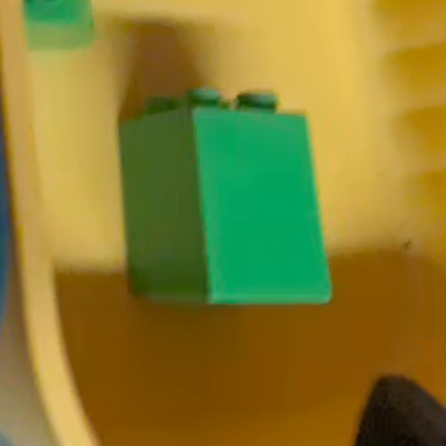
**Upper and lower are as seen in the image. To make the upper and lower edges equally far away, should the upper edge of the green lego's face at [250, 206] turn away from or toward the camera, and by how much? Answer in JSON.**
{"turn": "toward", "degrees": 5}

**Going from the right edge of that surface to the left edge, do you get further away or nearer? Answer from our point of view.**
nearer

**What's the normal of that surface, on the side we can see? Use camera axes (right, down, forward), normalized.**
[0.60, -0.06, -0.80]

